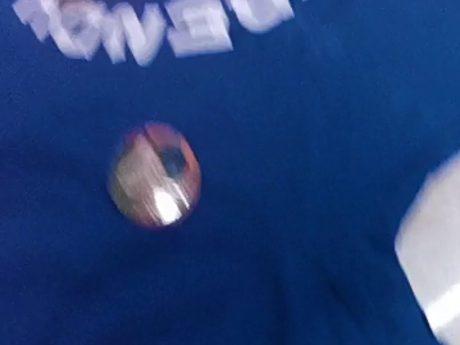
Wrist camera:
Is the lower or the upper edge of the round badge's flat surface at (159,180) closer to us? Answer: lower
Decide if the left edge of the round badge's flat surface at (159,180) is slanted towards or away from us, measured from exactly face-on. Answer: away
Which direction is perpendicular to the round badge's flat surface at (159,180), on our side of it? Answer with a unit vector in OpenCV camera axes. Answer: (-0.08, -0.17, -0.98)
